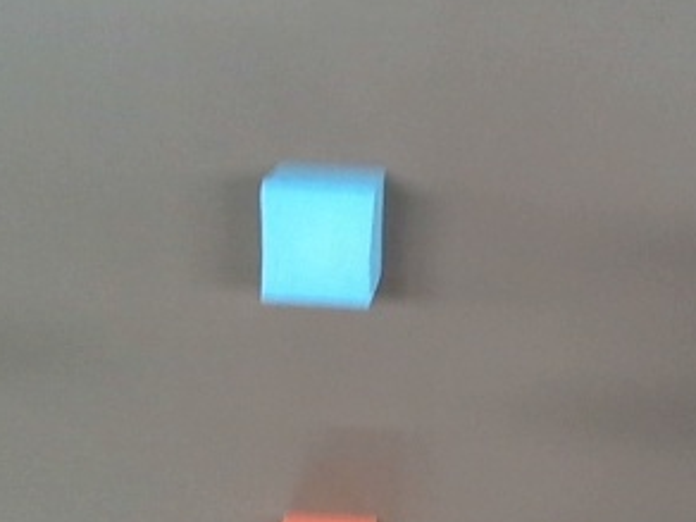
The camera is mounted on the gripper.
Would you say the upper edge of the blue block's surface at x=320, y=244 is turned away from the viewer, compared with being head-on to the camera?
No.
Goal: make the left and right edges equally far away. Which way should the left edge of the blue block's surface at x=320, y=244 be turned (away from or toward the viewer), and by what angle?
Turn it toward the viewer by 8 degrees.
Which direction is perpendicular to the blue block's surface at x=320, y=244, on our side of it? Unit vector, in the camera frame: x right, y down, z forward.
(-0.11, 0.24, -0.96)
